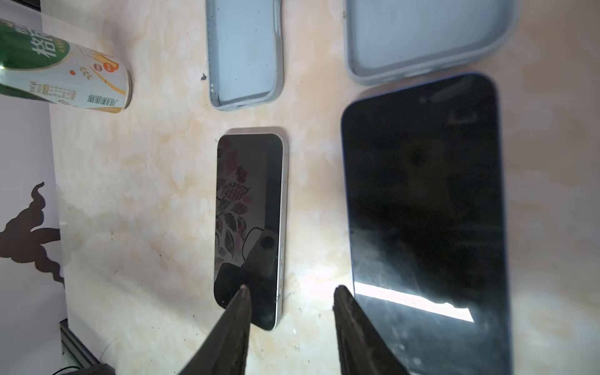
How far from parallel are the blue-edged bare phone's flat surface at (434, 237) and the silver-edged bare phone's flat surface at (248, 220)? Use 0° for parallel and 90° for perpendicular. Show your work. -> Normal (right, down, forward): [-0.51, 0.10, -0.86]
Other normal: [-0.48, 0.08, -0.88]
Result: 3°
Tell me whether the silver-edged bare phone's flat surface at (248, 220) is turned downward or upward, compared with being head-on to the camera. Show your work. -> Normal (right, down, forward): [-0.48, 0.08, -0.88]
Result: down
